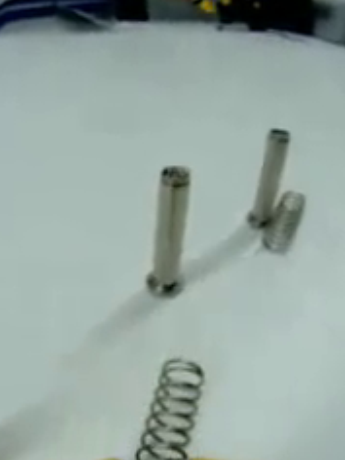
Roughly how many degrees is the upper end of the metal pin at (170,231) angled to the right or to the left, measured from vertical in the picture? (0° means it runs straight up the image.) 6° right.
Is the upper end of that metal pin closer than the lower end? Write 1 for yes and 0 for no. 1
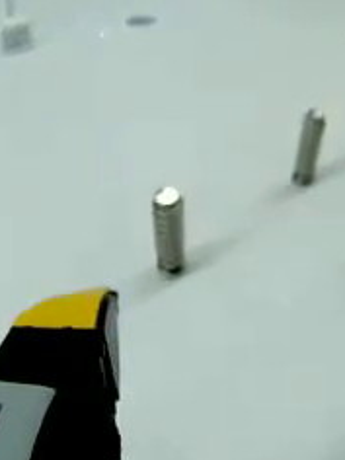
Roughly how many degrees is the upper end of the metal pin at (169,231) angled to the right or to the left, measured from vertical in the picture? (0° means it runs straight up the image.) 4° left.
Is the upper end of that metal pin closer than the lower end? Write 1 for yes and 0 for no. 1
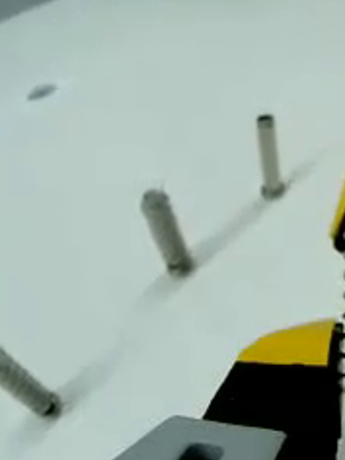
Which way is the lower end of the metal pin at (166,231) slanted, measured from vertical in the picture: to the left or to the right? Right.
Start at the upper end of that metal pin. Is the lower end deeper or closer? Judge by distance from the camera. Deeper.
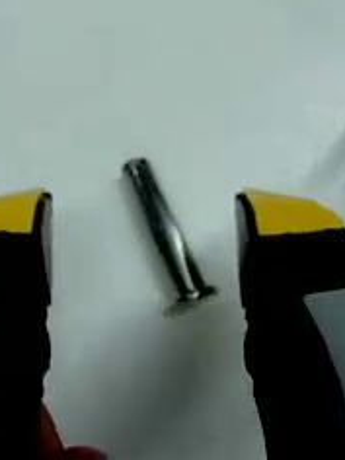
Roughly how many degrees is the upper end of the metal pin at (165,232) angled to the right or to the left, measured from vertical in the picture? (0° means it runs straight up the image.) 24° left.
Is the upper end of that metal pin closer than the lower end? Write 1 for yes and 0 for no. 0
